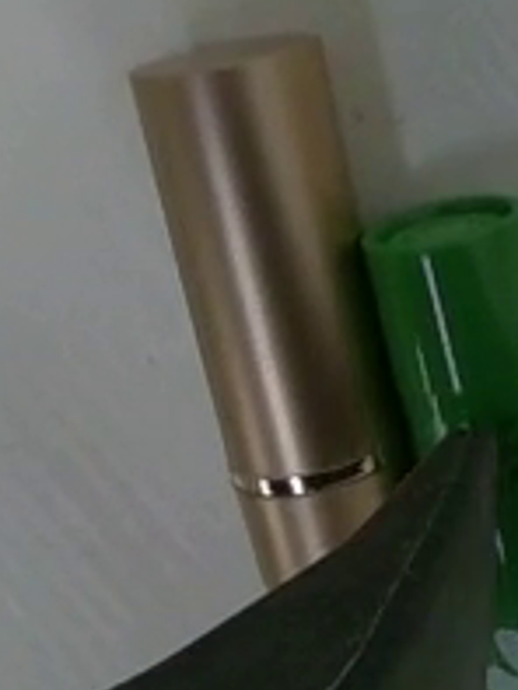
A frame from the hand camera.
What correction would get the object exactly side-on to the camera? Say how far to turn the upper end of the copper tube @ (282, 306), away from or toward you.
turn it 9 deg away from me
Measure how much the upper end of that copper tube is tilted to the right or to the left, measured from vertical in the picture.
12 deg left
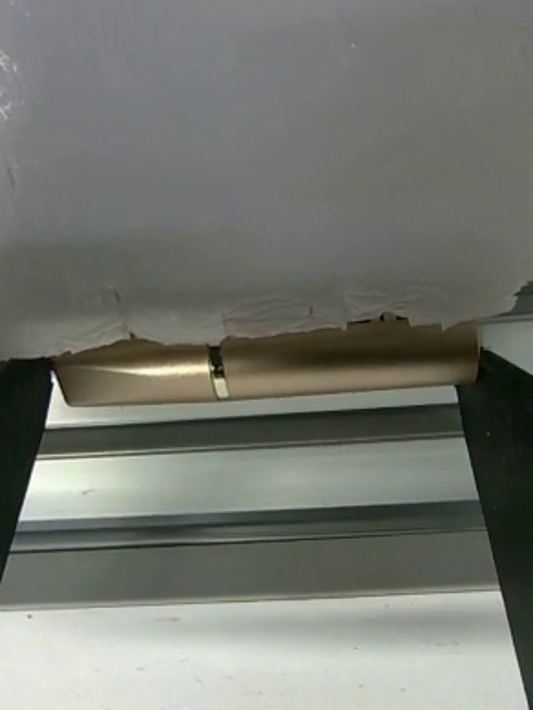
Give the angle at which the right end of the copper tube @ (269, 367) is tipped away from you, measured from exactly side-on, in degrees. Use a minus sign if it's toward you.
-5
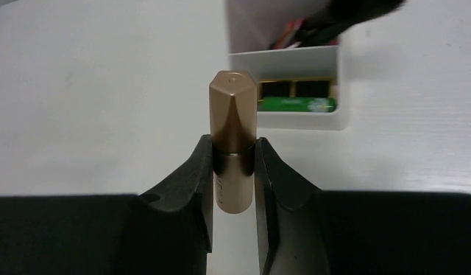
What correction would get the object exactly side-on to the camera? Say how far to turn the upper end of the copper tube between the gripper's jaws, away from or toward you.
turn it 42 deg away from me
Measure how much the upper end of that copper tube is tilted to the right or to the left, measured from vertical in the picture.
2 deg left
